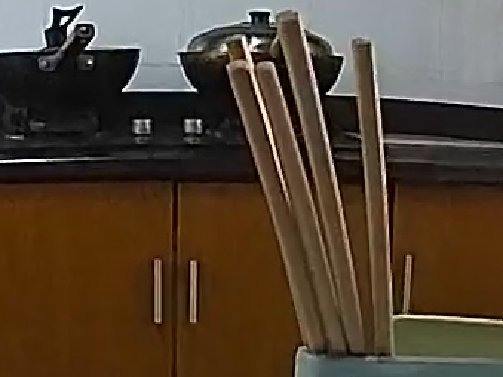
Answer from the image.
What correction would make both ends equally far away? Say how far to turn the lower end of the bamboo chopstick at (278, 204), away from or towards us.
turn it 31 degrees towards us
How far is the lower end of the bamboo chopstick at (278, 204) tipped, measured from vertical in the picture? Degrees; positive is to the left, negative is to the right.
-16
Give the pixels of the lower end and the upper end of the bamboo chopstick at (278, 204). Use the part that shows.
(317, 351) and (234, 59)
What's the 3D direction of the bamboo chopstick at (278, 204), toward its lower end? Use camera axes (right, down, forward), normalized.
x=0.25, y=0.84, z=0.47
